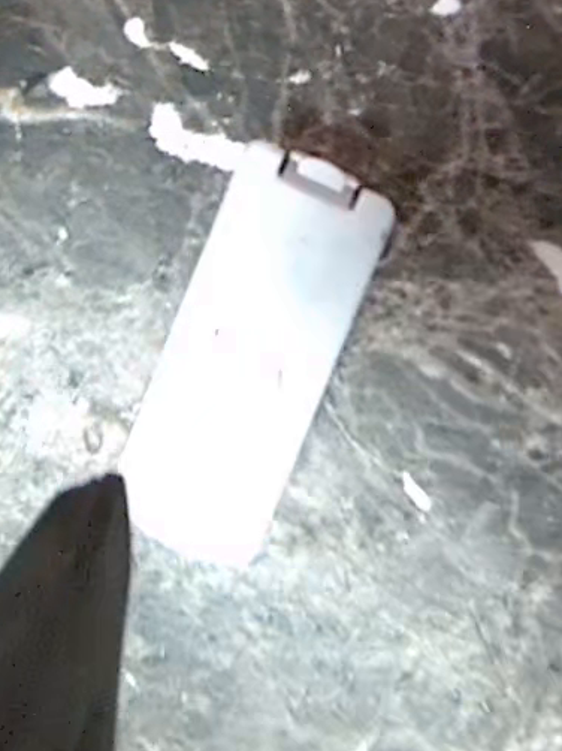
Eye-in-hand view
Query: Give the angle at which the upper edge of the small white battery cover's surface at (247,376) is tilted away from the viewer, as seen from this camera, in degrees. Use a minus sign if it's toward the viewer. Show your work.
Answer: Normal (right, down, forward): [-0.18, 0.45, -0.88]
Result: -27
